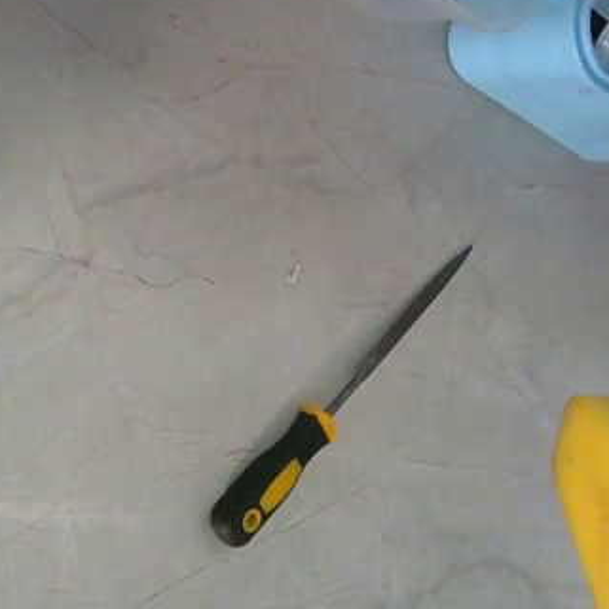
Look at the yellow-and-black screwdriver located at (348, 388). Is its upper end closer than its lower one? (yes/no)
no
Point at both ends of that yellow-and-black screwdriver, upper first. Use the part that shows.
(469, 244) and (220, 539)
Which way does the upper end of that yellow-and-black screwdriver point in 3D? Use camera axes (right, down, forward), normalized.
[0.60, -0.60, 0.52]
